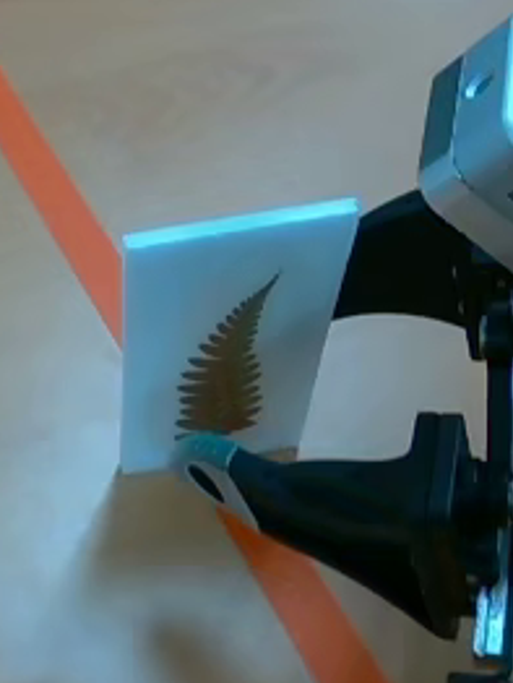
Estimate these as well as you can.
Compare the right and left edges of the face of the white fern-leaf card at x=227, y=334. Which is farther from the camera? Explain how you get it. Normal (right, down, forward): [0.26, 0.77, -0.58]
Result: The right edge
